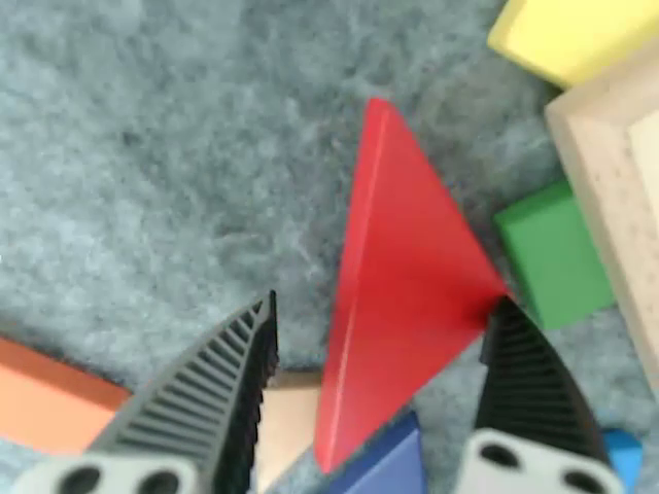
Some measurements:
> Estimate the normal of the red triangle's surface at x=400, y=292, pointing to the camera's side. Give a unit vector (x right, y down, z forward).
(0.20, 0.38, -0.90)
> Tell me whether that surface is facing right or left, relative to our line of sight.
Right
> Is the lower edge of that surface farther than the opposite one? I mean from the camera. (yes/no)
Yes
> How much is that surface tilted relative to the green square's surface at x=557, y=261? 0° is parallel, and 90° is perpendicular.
11°
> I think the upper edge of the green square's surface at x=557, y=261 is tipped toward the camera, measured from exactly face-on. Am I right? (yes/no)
Yes
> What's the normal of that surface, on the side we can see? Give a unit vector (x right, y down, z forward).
(0.02, 0.45, -0.89)
